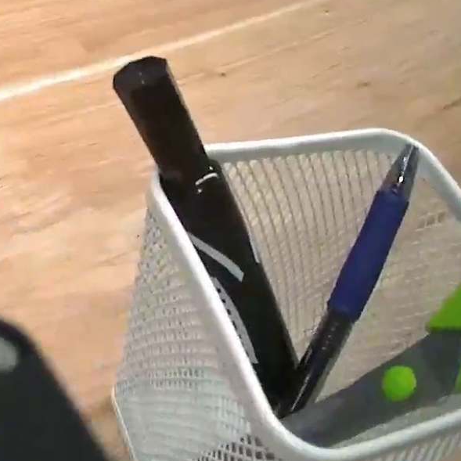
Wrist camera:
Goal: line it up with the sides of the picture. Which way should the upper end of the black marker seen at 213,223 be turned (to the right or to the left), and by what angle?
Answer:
Turn it to the right by 25°.
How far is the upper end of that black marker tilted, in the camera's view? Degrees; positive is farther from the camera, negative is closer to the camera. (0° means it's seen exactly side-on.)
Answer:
-39
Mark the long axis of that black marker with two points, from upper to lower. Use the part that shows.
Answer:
132,61 and 288,399
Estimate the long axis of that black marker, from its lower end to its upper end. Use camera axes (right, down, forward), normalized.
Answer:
[-0.31, -0.72, -0.62]
